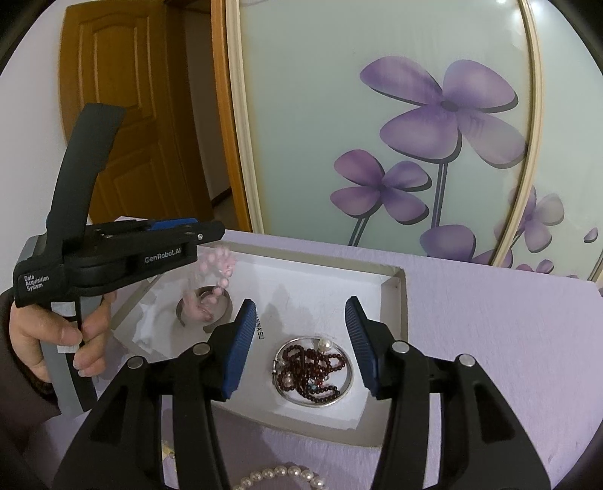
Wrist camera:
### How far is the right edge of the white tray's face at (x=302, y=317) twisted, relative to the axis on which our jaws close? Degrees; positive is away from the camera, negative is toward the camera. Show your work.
Normal (right, down, forward): x=-0.07, y=-0.80, z=-0.59
Line between the fingertips: x=1.00, y=0.00, z=0.00
Result: -4

